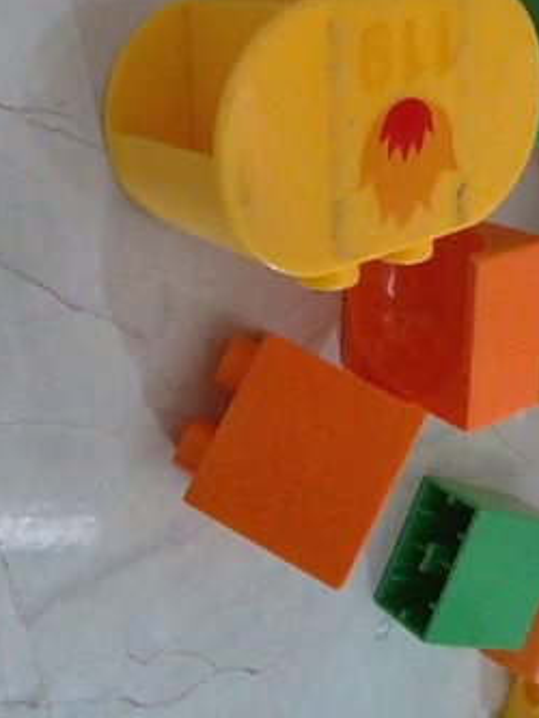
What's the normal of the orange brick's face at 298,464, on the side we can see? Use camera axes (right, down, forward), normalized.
[-0.04, 0.01, -1.00]
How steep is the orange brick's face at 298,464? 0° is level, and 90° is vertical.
46 degrees
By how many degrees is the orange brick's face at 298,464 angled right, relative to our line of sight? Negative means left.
-1
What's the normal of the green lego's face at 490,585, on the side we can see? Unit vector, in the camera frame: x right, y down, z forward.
[0.61, 0.34, -0.72]
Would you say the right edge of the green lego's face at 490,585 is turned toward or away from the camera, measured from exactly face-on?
away
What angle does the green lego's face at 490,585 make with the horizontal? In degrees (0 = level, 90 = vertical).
0 degrees
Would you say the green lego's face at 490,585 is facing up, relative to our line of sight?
no
